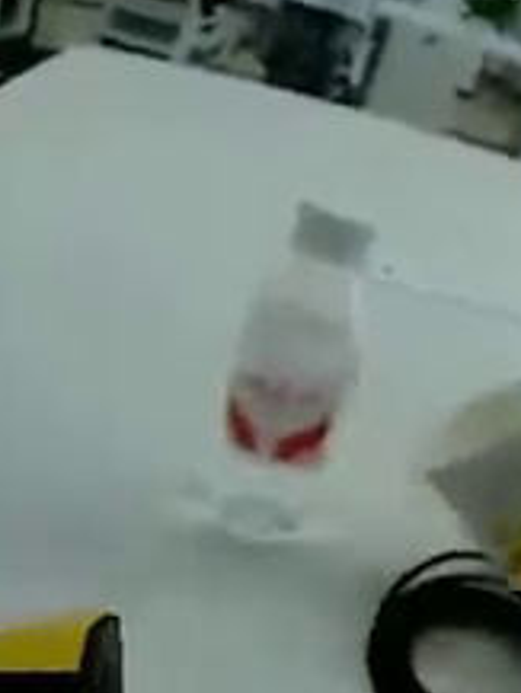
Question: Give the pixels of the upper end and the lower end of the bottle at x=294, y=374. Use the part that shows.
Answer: x=339, y=212 and x=256, y=538

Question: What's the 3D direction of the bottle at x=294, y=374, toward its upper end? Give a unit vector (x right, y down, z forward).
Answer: [0.21, -0.87, -0.45]

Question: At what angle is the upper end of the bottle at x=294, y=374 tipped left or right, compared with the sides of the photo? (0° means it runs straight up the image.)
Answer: right by 14 degrees

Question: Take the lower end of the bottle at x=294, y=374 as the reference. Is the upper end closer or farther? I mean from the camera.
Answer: closer

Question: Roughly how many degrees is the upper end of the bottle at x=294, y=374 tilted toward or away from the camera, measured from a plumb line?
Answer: away from the camera by 8 degrees

